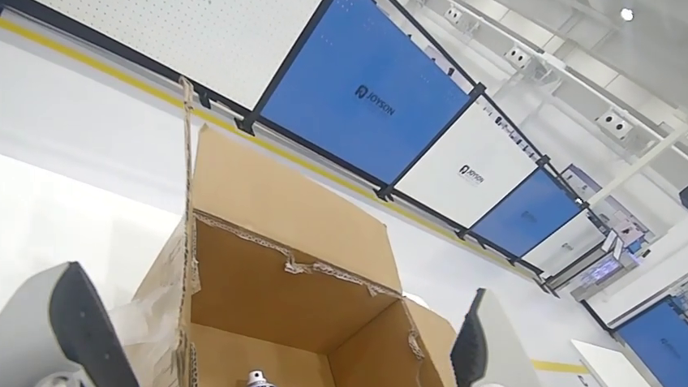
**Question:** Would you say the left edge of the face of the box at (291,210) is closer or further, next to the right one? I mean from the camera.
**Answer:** closer

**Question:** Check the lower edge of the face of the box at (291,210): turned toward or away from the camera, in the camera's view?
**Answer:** toward

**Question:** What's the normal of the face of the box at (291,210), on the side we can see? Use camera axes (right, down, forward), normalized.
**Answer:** (0.69, -0.57, -0.45)

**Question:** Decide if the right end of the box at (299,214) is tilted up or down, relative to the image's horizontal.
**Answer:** down

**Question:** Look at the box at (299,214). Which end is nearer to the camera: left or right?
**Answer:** left

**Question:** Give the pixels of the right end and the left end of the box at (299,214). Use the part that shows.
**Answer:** (411,269) and (187,159)

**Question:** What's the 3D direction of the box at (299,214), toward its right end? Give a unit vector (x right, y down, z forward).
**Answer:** (0.71, 0.41, 0.57)

